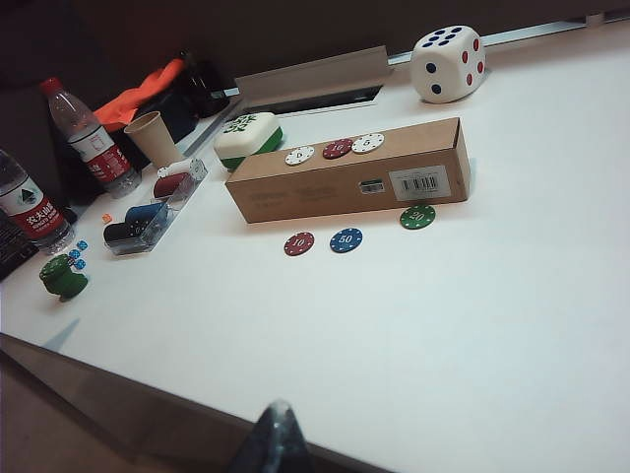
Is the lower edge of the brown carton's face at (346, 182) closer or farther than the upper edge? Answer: Farther.
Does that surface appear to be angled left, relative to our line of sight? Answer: Yes.
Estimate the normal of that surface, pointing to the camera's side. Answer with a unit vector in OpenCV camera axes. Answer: [-0.32, 0.65, -0.69]
